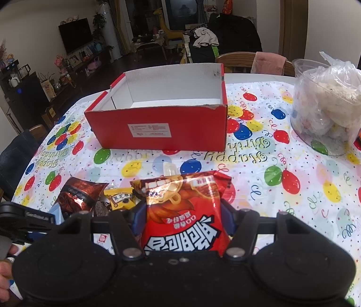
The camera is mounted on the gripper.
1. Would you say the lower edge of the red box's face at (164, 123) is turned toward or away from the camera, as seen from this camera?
Away from the camera.
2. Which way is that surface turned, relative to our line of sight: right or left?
Left.
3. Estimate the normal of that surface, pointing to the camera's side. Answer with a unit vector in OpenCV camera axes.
x=-0.17, y=0.77, z=-0.61
